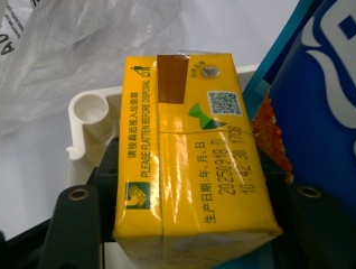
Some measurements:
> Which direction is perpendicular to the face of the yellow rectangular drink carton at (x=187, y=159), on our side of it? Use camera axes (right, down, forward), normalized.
[0.01, -0.47, -0.88]
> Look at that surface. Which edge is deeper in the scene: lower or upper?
The upper edge
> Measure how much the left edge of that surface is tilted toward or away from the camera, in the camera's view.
3 degrees toward the camera
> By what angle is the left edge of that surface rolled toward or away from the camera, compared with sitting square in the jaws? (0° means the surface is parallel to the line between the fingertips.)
4 degrees away from the camera
